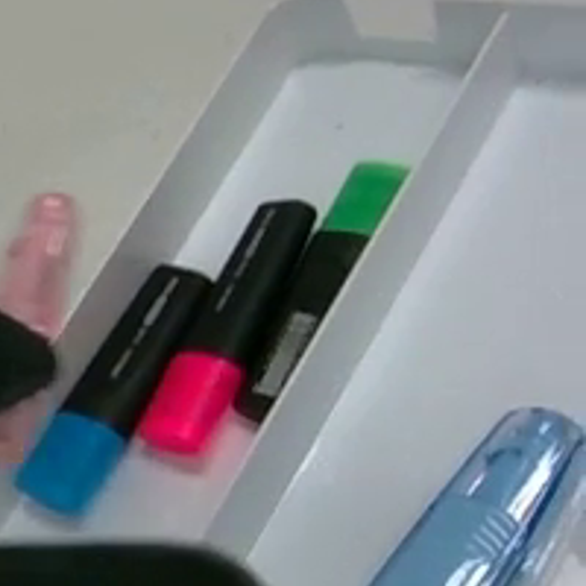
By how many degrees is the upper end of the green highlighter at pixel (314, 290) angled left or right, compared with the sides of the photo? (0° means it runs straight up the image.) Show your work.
Ends: upper (381, 159); lower (248, 417)
Result: Right by 27 degrees
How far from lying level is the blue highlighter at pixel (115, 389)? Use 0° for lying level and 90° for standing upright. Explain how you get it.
Ends: lower (44, 508); upper (187, 268)
Axis, upper to lower (right, down, forward): [-0.39, 0.78, -0.48]
Up: [-0.23, -0.58, -0.78]
Result: 1 degree
